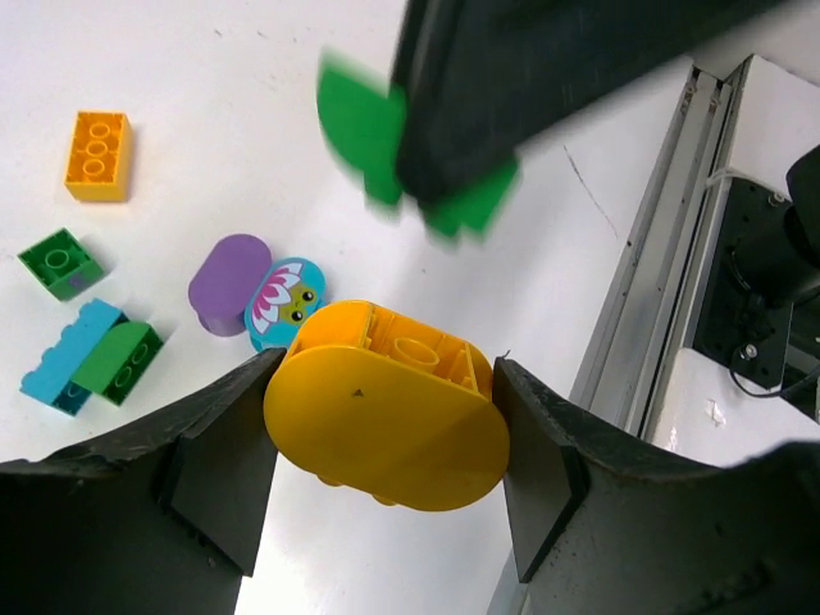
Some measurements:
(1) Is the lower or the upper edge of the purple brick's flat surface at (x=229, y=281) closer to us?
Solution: lower
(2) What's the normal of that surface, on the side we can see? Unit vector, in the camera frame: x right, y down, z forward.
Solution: x=0.18, y=-0.41, z=-0.90
